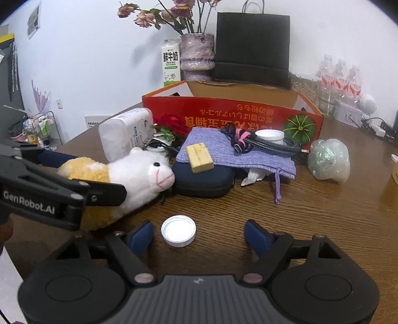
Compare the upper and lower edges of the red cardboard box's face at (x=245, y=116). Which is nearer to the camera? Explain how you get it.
Normal (right, down, forward): [-0.30, 0.55, -0.78]
Result: Upper
